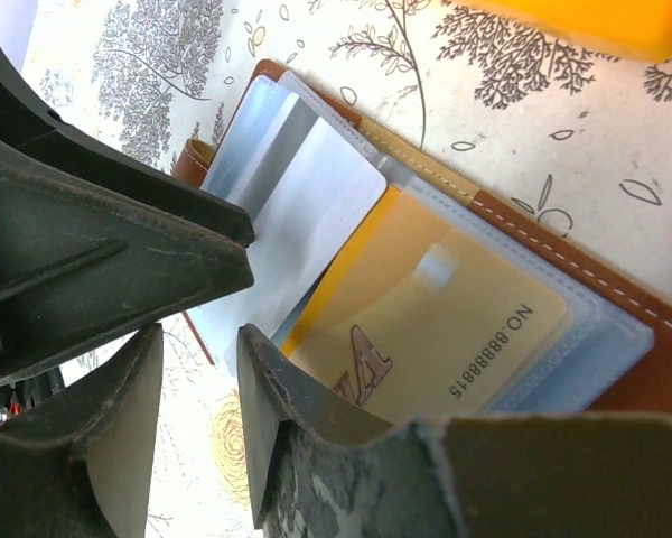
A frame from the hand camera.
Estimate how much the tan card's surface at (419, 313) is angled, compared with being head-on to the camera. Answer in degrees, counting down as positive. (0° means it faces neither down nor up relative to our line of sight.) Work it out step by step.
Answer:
Normal (right, down, forward): x=-0.62, y=-0.10, z=-0.78
Result: -2
